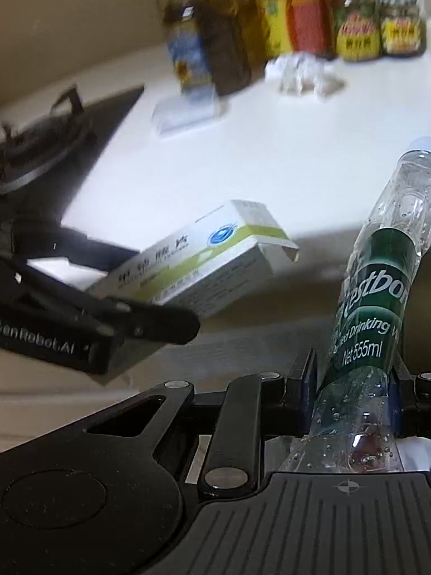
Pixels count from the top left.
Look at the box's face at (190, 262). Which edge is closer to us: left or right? right
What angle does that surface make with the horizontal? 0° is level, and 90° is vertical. 14 degrees
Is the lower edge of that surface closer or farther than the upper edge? closer
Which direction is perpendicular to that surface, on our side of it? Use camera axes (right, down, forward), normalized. [-0.52, -0.53, -0.68]
